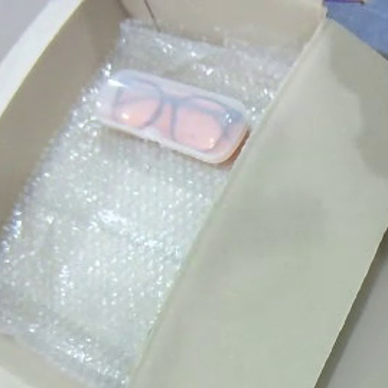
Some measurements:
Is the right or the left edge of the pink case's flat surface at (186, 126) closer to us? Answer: The right edge.
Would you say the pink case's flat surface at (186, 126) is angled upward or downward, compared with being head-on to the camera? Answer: Upward.
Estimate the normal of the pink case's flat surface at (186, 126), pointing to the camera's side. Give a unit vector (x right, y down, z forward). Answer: (-0.42, -0.22, -0.88)
